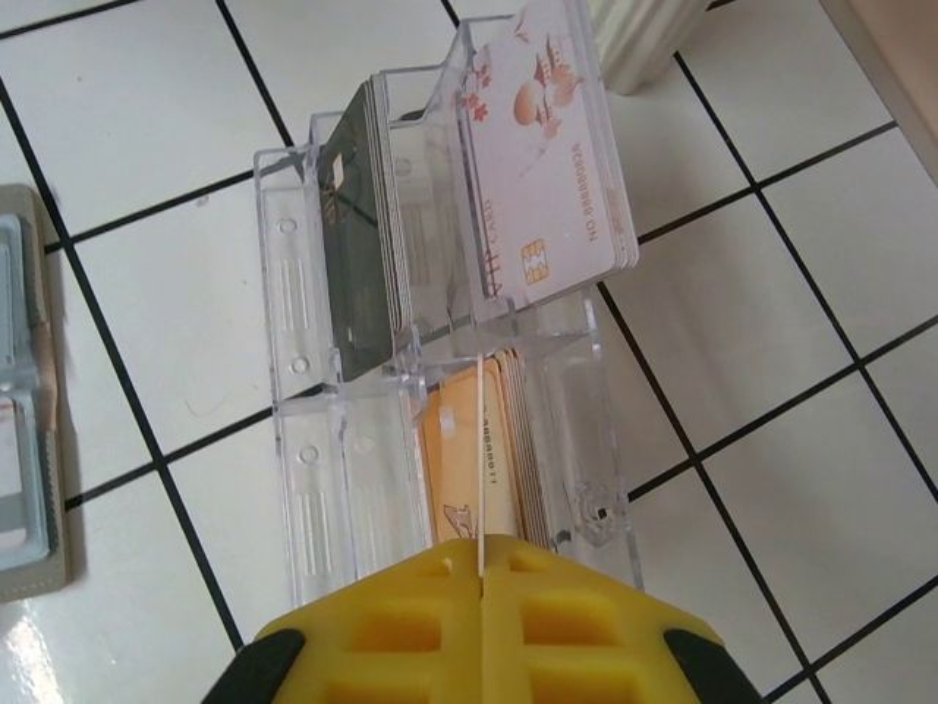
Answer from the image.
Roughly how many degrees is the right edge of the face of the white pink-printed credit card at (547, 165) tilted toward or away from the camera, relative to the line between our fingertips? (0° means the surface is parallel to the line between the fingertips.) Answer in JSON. {"direction": "toward", "degrees": 47}
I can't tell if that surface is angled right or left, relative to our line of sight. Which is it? Left
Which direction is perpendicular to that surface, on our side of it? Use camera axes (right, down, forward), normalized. [-0.74, -0.02, -0.67]
